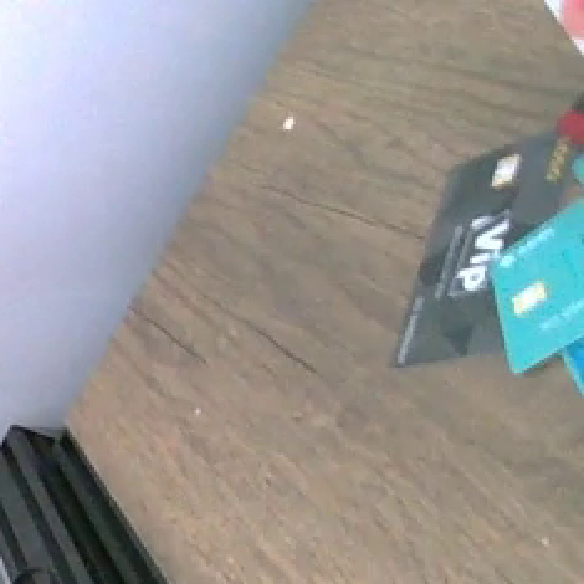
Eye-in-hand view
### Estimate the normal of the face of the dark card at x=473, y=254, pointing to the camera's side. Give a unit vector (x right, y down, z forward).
(-0.75, -0.38, -0.54)

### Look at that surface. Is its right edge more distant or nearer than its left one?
nearer

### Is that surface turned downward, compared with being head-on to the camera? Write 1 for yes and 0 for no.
0

